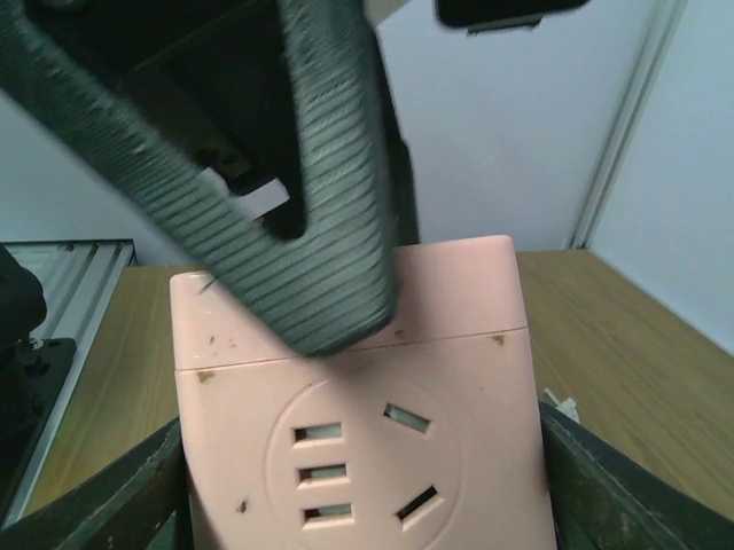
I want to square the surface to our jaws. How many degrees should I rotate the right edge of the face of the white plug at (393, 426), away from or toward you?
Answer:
Turn it 2° toward me.
